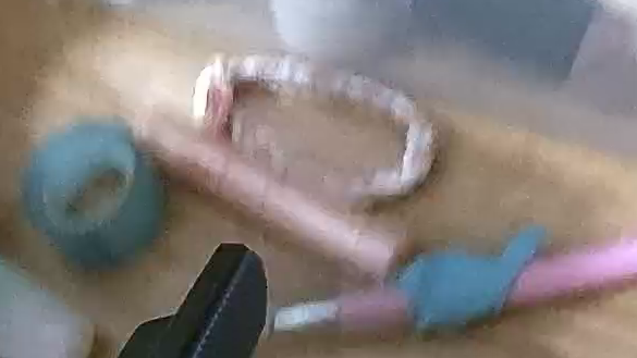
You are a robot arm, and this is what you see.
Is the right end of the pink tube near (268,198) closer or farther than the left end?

closer

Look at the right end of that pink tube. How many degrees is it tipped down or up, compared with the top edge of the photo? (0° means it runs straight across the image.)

29° down

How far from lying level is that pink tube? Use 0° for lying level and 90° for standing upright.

1°

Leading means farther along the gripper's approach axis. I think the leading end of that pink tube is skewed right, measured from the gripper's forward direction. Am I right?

no

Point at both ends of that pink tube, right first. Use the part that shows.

(399,268) and (141,124)

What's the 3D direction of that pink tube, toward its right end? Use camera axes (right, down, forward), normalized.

(0.82, 0.41, -0.40)

